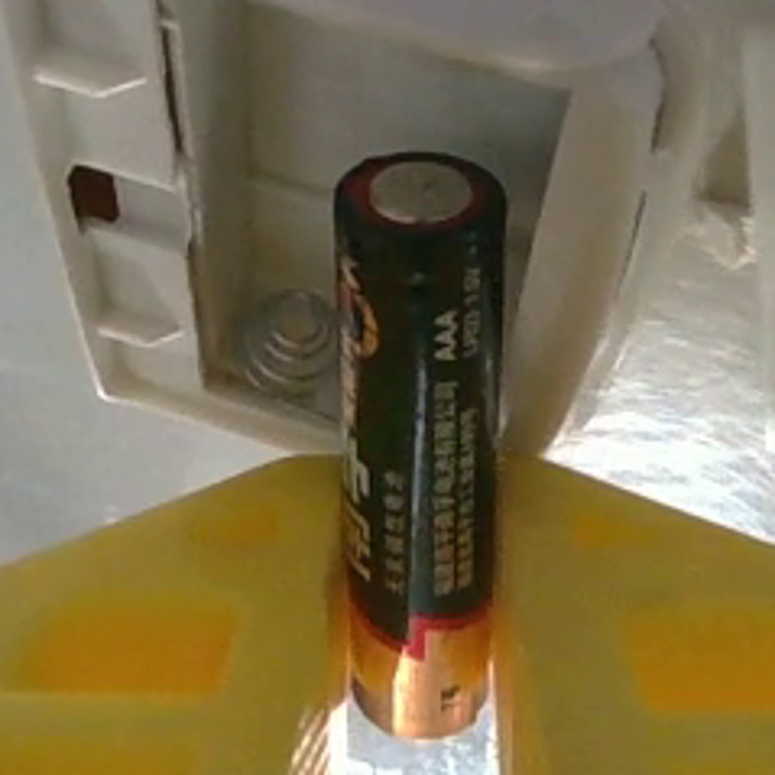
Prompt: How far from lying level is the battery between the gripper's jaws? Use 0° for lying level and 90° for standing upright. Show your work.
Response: Ends: upper [419, 153]; lower [425, 737]
Axis, lower to upper (right, down, forward): x=-0.02, y=-0.82, z=-0.58
Up: x=-0.32, y=0.84, z=-0.45
Result: 25 deg

